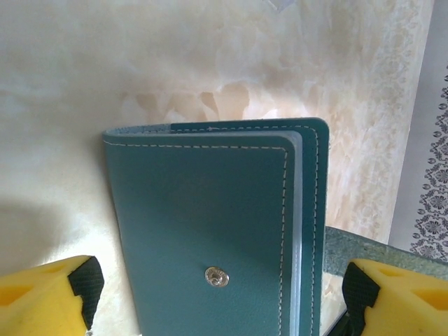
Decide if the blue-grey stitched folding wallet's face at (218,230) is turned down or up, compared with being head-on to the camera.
Down.

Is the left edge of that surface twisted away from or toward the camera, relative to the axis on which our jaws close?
Away from the camera.

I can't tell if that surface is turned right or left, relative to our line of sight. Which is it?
Left.

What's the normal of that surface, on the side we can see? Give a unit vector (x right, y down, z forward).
(-0.39, 0.31, -0.86)

